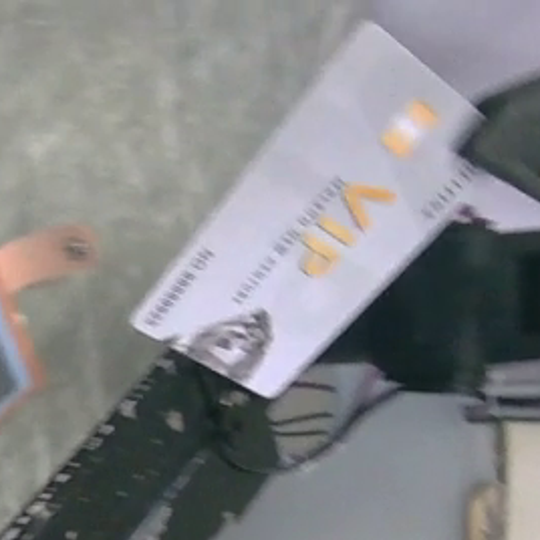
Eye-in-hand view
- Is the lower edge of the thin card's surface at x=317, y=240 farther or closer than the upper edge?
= farther
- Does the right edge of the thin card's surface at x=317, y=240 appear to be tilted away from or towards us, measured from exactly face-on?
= away
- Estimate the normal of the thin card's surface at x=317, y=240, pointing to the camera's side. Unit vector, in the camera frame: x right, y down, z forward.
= x=0.33, y=0.48, z=-0.81
